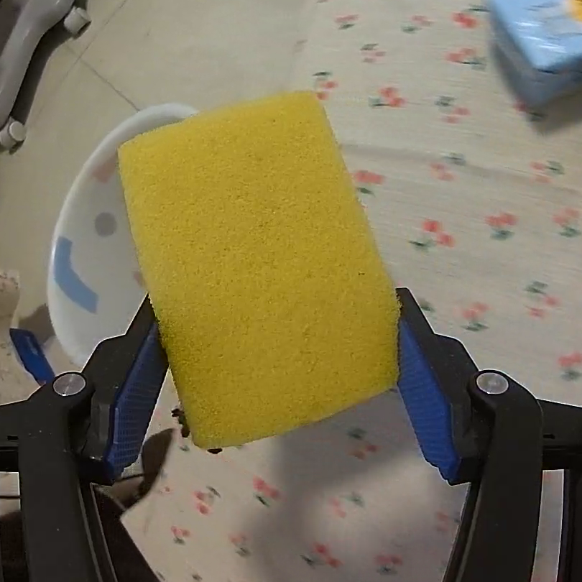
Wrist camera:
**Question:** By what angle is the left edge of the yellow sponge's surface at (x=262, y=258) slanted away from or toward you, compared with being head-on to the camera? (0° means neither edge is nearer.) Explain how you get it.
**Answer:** Normal (right, down, forward): x=0.06, y=-0.08, z=-0.99
Result: 0°

